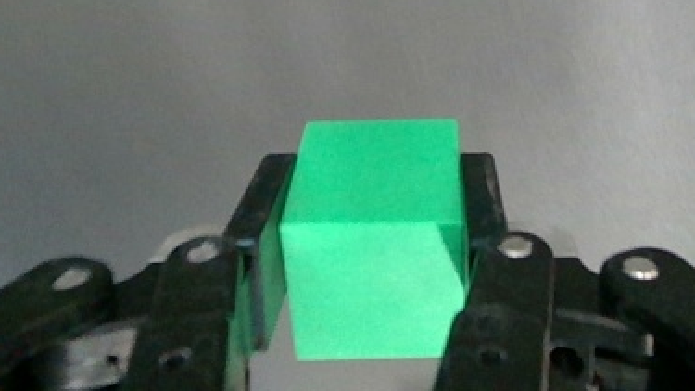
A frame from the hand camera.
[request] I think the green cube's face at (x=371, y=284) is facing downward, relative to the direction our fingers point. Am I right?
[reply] yes
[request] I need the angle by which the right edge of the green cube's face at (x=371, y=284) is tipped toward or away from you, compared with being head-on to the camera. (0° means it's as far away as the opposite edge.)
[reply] toward by 4 deg
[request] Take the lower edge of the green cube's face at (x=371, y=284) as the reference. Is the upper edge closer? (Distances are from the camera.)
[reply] yes
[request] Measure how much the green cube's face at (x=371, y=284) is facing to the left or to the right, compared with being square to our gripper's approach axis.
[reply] 0 deg
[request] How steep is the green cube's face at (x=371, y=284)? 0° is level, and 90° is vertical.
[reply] 7 deg
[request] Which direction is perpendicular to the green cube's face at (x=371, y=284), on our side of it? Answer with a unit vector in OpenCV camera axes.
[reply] (-0.09, 0.57, -0.82)
